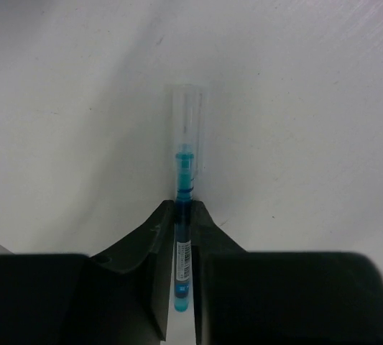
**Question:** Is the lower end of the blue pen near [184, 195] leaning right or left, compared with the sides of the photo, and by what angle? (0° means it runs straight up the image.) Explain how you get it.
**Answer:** Ends: lower [180, 311]; upper [188, 85]
Result: 2° left

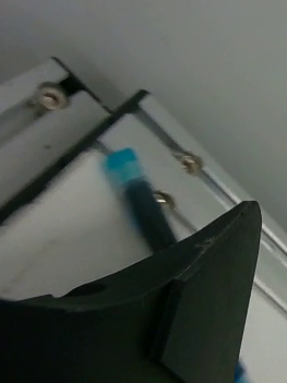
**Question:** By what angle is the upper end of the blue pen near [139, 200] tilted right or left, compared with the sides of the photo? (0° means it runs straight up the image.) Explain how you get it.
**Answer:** Ends: upper [114, 151]; lower [164, 248]
Result: 27° left

